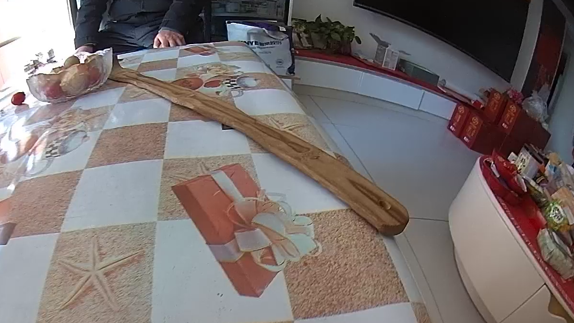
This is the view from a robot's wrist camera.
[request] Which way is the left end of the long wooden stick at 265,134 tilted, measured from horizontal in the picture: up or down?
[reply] up
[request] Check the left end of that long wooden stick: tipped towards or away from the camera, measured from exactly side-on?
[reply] away from the camera
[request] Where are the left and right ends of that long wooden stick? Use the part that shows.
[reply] 109,71 and 405,227
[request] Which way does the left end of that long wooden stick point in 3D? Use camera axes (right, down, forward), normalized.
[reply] x=-0.72, y=-0.45, z=0.53
